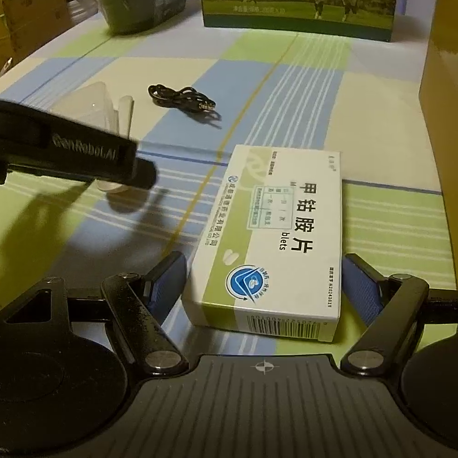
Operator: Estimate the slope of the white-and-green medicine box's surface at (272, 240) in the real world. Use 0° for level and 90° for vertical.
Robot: 3°.
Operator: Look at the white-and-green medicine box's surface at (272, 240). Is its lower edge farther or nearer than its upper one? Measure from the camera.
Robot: Nearer.
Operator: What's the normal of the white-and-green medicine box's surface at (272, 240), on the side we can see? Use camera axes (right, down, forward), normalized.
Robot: (-0.14, -0.62, -0.78)
